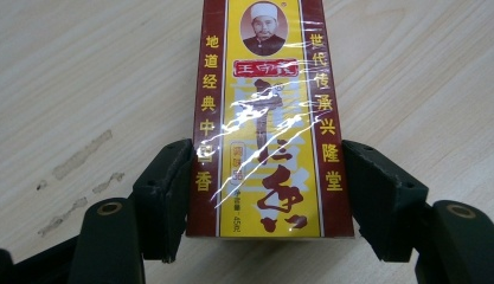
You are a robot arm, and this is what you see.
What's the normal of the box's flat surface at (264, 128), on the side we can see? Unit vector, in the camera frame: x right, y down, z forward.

(-0.02, -0.34, -0.94)

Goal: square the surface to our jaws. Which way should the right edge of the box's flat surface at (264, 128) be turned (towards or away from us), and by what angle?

Turn it away from us by 2 deg

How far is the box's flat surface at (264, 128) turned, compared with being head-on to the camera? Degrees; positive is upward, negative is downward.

23

